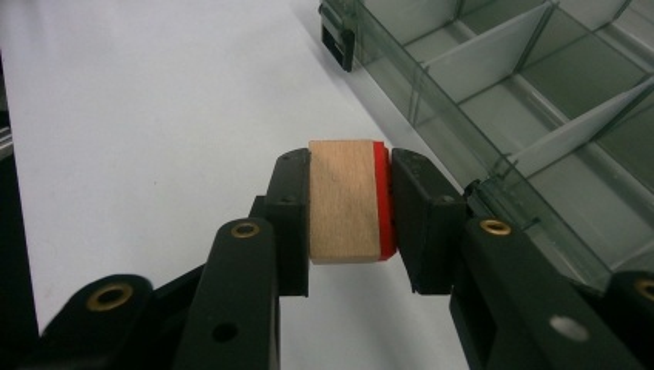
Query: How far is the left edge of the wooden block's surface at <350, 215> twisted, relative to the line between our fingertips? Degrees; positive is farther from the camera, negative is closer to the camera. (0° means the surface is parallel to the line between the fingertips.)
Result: 6
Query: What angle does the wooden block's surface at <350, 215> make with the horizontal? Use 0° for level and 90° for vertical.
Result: 13 degrees
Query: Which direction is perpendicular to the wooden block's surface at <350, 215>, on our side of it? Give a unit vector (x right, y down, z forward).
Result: [-0.10, -0.20, -0.98]
